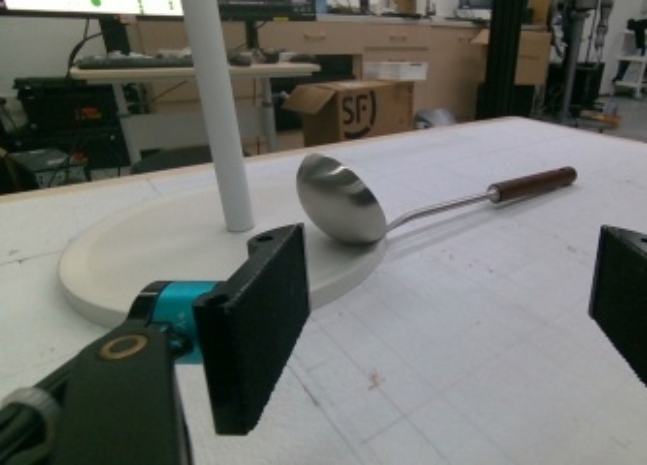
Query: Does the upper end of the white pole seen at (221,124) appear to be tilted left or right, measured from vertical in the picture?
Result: Left.
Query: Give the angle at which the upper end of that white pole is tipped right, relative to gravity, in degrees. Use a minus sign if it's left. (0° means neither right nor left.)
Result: -2
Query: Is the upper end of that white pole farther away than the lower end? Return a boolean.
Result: False
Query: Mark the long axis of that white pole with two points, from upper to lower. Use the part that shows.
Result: (199,0) and (241,231)
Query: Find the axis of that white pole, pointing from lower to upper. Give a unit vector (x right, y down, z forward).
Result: x=-0.08, y=-0.90, z=-0.43
